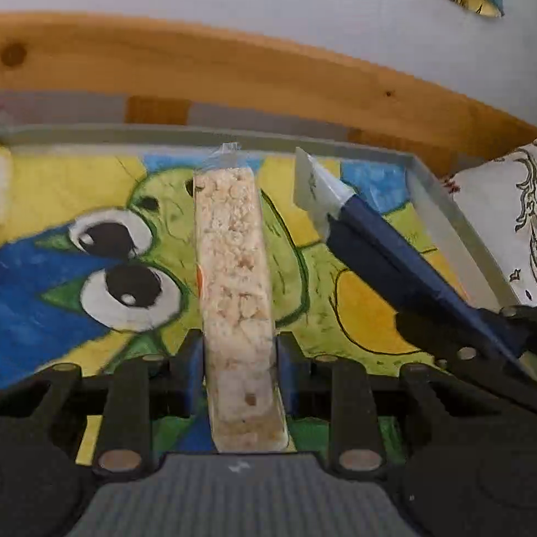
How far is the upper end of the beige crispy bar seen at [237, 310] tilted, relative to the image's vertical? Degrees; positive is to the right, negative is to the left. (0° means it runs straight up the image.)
-5

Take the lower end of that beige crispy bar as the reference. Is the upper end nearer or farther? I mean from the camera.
Farther.

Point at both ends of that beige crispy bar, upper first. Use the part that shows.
[225, 168] and [250, 452]

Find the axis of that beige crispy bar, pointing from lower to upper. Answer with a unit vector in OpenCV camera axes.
[-0.12, -0.88, 0.46]

